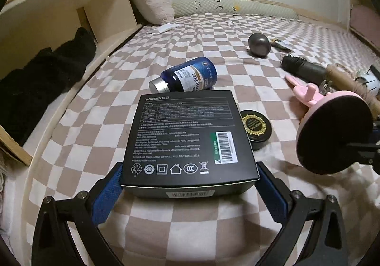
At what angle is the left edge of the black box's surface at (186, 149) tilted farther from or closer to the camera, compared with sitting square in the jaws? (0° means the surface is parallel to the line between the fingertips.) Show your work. Normal (right, down, forward): x=-0.02, y=-0.59, z=-0.81
Line between the fingertips: x=1.00, y=0.00, z=0.02
Result: Farther from the camera by 3 deg
